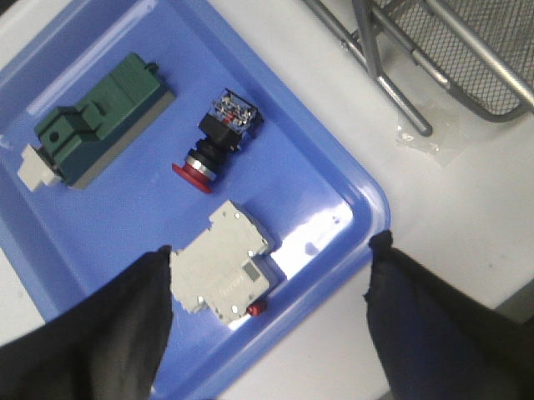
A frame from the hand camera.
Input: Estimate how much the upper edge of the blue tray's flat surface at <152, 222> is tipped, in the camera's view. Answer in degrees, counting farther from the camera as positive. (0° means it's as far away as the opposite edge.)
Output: 5
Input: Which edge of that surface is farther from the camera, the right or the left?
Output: the left edge
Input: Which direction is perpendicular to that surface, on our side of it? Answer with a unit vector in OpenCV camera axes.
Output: (-0.22, -0.12, -0.97)
